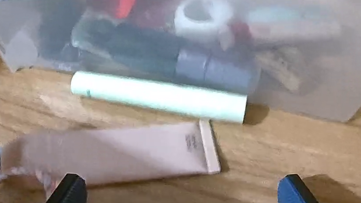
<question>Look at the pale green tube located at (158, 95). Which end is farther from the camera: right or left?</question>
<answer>the left end</answer>
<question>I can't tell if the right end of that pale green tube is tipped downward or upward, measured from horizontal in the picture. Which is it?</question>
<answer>downward</answer>
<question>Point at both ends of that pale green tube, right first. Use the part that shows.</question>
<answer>(245, 111) and (71, 80)</answer>
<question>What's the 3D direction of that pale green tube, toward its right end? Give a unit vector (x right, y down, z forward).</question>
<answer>[0.96, 0.17, -0.23]</answer>
